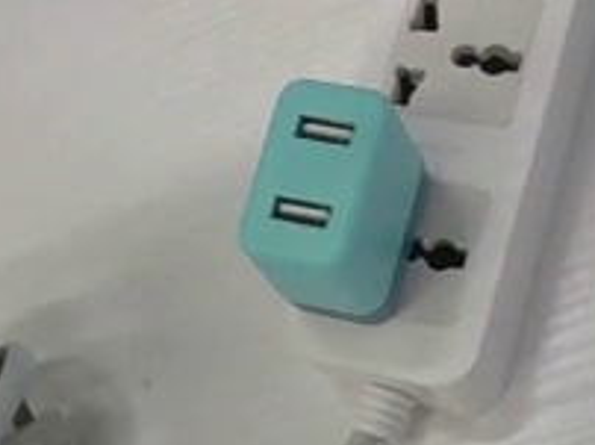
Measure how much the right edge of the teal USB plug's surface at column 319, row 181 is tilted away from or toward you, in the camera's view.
Toward me by 16°.
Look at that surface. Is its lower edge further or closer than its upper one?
Closer.
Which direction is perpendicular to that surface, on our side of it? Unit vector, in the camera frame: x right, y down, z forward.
[-0.28, -0.31, -0.91]
